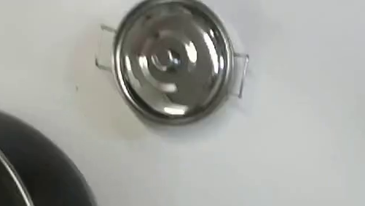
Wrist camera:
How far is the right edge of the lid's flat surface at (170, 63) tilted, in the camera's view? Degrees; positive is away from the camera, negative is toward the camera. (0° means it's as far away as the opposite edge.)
-19
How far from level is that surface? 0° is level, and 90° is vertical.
5 degrees.
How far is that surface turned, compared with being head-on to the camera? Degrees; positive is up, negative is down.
7
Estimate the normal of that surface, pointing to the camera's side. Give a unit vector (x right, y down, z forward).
[-0.30, -0.05, -0.95]
